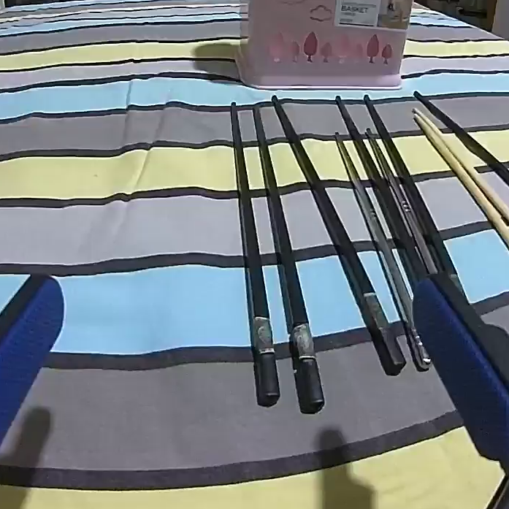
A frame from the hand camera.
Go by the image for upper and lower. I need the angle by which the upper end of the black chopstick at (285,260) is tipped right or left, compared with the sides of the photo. left by 11 degrees
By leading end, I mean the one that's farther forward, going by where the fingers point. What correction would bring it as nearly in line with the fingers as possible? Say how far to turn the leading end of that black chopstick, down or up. turn it down by 17 degrees
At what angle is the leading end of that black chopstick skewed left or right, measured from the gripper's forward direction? left by 3 degrees
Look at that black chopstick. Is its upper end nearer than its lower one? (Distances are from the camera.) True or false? false
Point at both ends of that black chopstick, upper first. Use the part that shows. (255,106) and (313,412)
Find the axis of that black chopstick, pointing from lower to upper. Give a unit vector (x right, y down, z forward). (-0.09, -0.71, 0.70)
